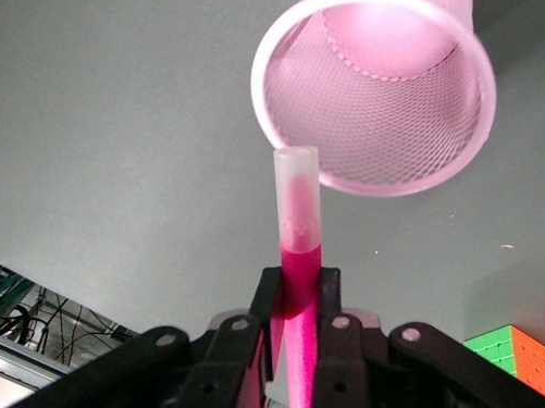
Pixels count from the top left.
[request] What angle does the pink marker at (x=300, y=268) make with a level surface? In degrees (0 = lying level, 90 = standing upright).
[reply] 28 degrees
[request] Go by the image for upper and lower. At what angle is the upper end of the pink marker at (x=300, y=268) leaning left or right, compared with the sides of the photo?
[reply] left by 1 degree
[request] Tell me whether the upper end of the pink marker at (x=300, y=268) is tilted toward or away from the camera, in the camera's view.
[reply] toward the camera
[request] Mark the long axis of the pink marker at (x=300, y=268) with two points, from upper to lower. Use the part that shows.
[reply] (x=299, y=147) and (x=301, y=407)
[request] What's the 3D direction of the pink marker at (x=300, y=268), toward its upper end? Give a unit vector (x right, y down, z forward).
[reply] x=-0.03, y=-0.95, z=-0.31
